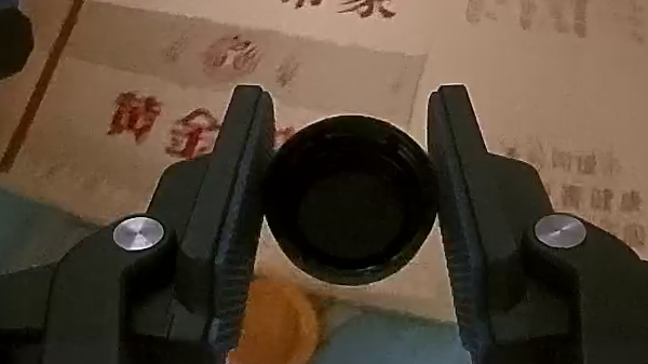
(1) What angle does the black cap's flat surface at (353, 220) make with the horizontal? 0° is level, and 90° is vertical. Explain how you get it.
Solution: Normal (right, down, forward): (-0.07, 0.04, -1.00)
Up: (-0.17, -0.36, -0.92)
Result: 25°.
